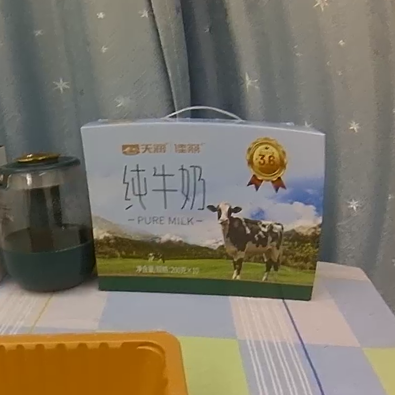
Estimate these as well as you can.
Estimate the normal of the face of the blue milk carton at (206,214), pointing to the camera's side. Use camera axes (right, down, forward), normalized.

[0.06, 0.20, -0.98]

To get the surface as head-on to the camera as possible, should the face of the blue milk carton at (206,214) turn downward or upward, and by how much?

Turn it 14 degrees up

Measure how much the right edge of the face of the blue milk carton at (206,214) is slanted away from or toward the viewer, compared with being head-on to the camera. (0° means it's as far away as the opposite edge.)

5 degrees away

